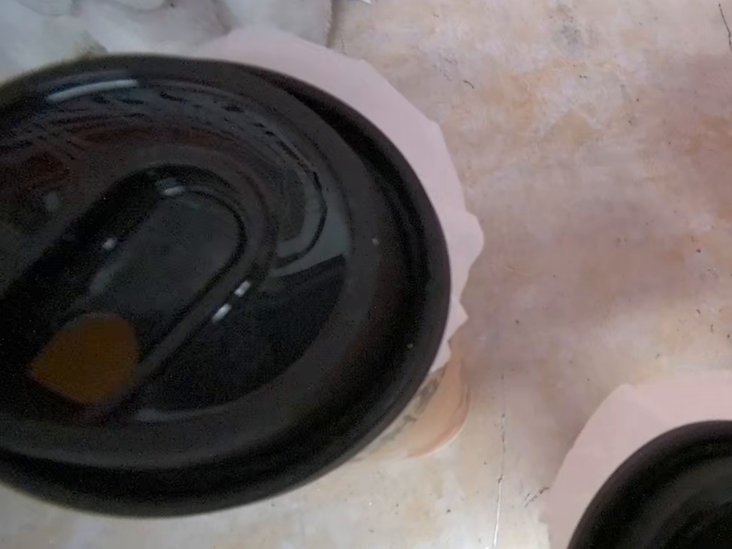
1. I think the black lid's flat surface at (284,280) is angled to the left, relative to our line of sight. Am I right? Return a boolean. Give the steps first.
Normal (right, down, forward): x=-0.27, y=-0.27, z=-0.92
Result: true
